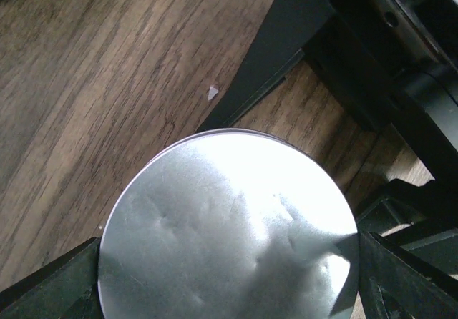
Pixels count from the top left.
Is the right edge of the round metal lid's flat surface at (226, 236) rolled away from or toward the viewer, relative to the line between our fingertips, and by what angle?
5 degrees away
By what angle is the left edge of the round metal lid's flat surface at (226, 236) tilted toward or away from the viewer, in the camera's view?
3 degrees toward
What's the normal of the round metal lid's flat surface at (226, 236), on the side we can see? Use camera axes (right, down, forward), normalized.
x=0.07, y=0.00, z=-1.00
